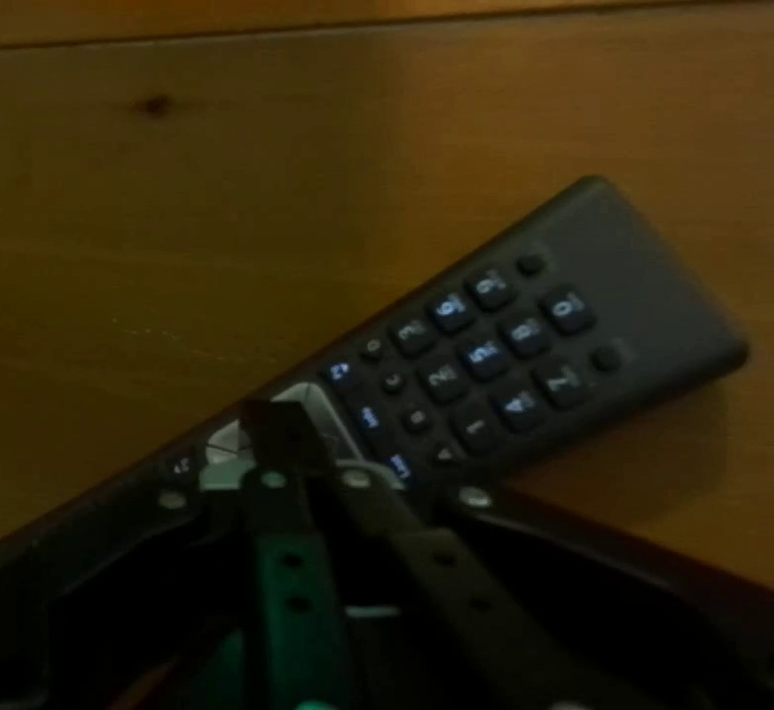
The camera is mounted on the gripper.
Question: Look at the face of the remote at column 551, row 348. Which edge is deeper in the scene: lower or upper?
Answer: upper

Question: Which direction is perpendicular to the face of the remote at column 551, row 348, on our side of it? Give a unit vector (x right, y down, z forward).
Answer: [-0.10, -0.23, -0.97]

